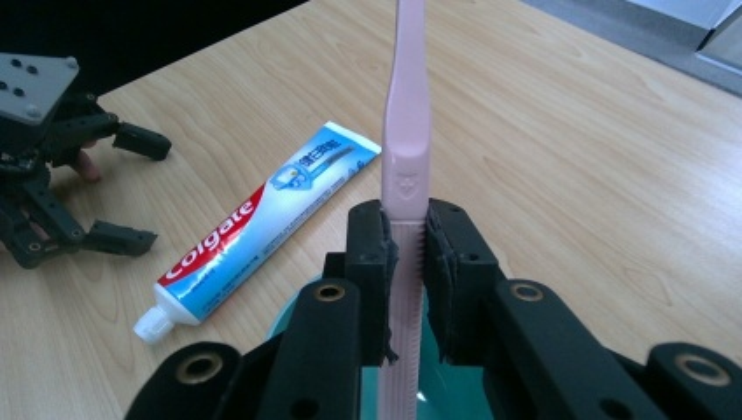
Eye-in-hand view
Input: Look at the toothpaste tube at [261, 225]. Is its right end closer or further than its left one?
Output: Further.
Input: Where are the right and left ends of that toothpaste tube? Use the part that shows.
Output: [361, 127] and [144, 340]
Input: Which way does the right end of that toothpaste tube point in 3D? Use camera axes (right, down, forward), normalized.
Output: x=0.56, y=-0.67, z=0.49
